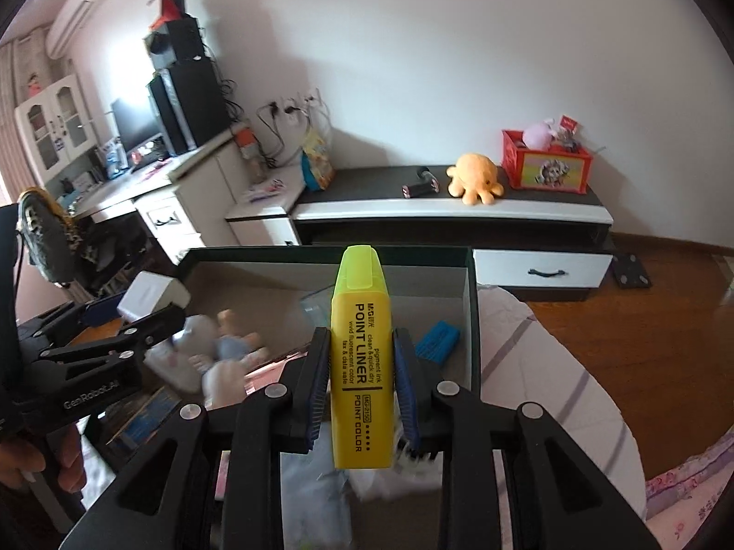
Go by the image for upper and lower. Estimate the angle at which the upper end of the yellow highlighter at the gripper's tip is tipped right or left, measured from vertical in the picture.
1° right
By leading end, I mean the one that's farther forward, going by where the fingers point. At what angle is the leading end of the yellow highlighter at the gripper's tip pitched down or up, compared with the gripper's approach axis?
45° up
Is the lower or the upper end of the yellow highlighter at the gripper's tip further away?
The upper end
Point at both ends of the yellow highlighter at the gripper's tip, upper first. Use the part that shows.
<362, 245> and <360, 469>
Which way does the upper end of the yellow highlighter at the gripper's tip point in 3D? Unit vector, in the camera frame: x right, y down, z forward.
x=0.00, y=-0.88, z=0.48
